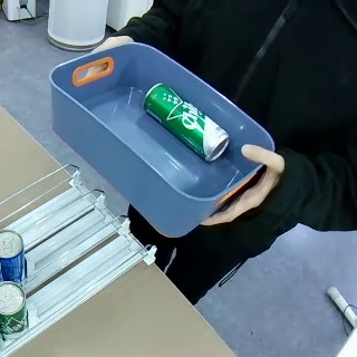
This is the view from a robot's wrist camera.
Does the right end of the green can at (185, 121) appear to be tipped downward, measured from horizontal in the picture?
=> yes
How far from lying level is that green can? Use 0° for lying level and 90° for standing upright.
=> 1°
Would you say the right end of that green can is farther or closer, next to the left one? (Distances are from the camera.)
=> closer
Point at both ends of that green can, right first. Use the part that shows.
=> (222, 152) and (147, 92)
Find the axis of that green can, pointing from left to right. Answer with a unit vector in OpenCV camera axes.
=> x=0.71, y=0.65, z=-0.27
